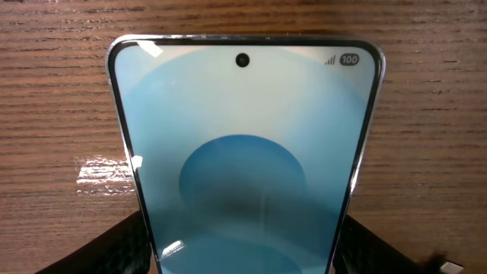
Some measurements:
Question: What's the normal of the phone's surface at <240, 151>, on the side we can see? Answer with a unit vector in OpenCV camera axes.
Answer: x=0.00, y=0.42, z=-0.91

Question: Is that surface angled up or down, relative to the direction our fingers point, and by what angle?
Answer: 1 deg up

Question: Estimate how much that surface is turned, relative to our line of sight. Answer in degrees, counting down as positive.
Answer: 28

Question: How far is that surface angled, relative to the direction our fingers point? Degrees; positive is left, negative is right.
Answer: 0

